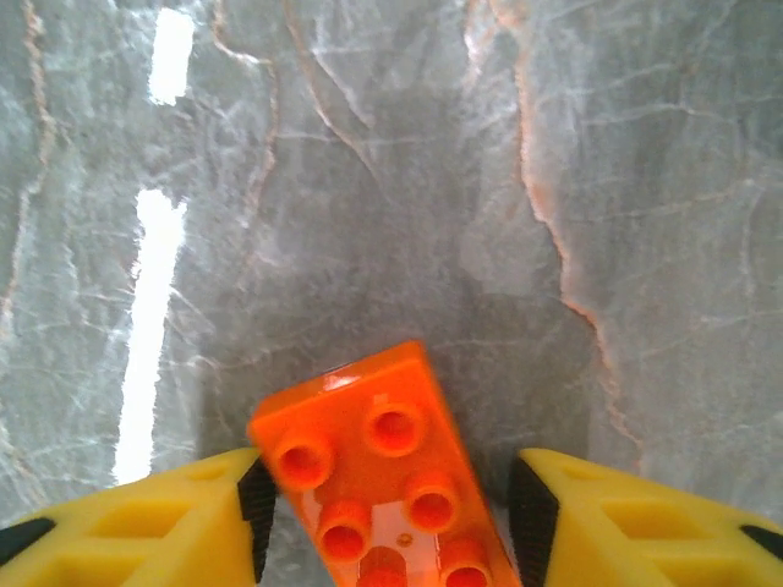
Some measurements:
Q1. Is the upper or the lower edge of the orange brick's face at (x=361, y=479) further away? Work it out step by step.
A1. Normal (right, down, forward): (0.00, 0.27, -0.96)
Result: Lower.

